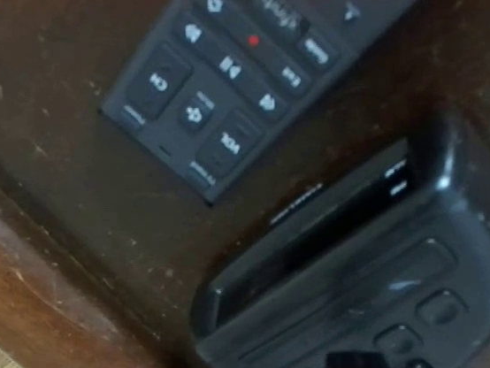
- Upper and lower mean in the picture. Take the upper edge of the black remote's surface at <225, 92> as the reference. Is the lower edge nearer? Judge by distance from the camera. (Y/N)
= N
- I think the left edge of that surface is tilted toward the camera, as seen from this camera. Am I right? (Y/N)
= N
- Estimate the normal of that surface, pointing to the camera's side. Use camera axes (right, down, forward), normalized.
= [-0.23, 0.47, -0.85]
